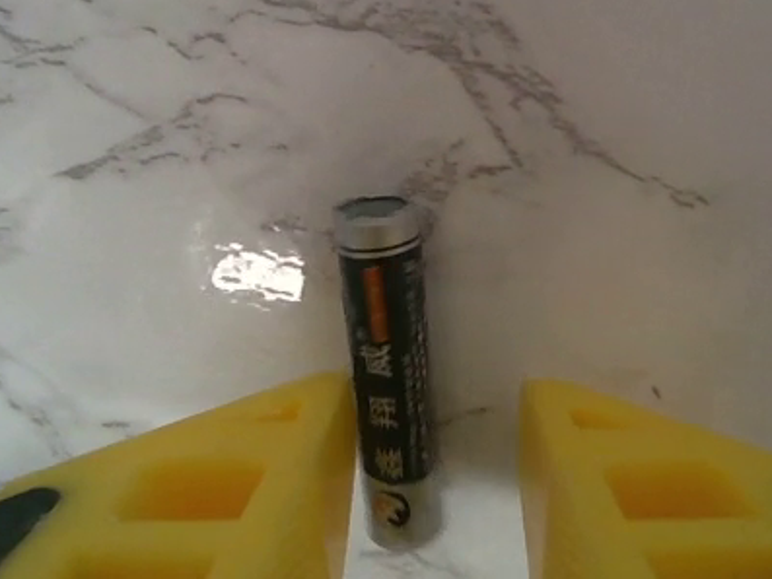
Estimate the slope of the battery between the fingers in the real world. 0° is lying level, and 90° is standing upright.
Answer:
1°
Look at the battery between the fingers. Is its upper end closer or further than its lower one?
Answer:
Closer
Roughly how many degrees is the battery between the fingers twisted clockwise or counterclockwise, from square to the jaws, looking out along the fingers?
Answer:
Counterclockwise by 3°
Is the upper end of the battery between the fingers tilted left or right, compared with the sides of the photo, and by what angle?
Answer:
Left by 5°
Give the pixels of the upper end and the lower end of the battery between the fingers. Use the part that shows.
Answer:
<374, 196> and <403, 547>
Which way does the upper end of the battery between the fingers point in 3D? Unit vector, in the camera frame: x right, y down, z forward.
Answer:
(-0.08, -0.90, -0.44)
